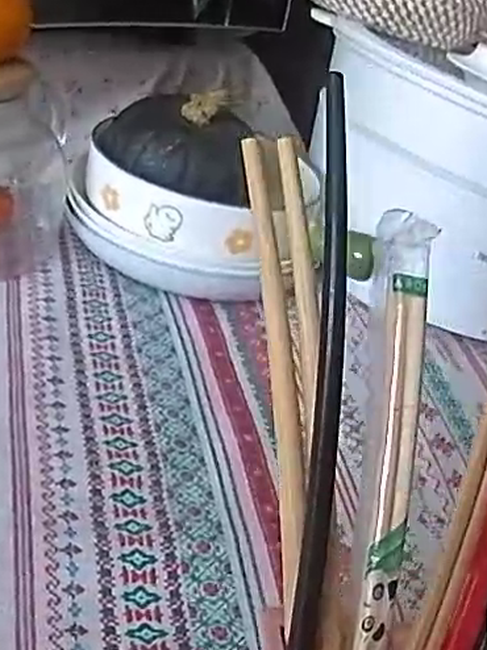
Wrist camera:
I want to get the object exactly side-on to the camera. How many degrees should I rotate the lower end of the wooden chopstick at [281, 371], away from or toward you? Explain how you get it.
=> Ends: lower [296, 608]; upper [249, 137]
Axis, upper to lower (right, down, forward): x=0.10, y=1.00, z=0.00
Result: Turn it toward me by 4 degrees
